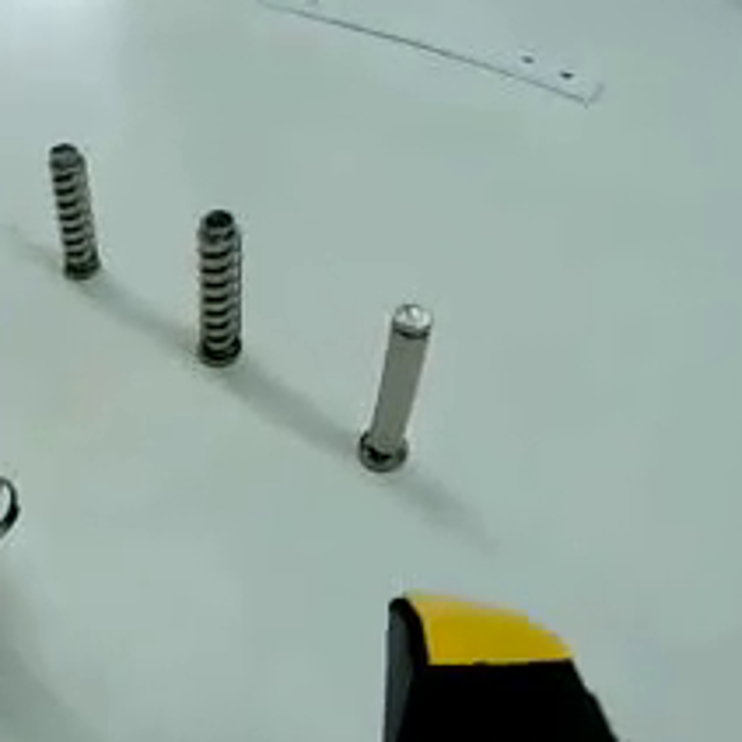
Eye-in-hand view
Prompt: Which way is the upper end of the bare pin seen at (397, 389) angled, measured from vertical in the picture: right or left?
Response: right

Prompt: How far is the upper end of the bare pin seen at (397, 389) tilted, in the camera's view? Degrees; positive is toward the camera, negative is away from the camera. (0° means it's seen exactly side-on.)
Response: 46

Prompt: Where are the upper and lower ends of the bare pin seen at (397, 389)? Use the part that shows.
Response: (414, 305) and (377, 471)

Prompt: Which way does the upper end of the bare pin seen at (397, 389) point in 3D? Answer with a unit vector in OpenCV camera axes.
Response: (0.12, -0.71, -0.70)

